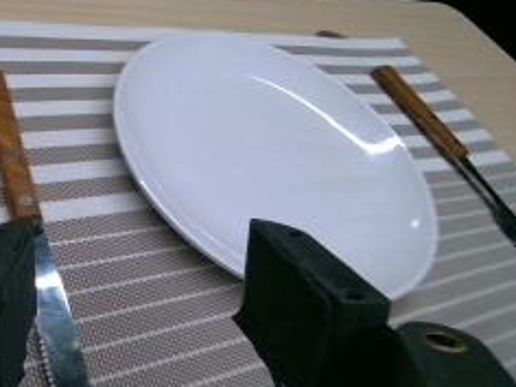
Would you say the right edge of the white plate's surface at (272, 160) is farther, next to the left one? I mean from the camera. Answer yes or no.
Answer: yes
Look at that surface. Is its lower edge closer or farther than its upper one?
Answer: closer
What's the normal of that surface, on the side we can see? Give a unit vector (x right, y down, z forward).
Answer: (0.49, -0.59, -0.65)
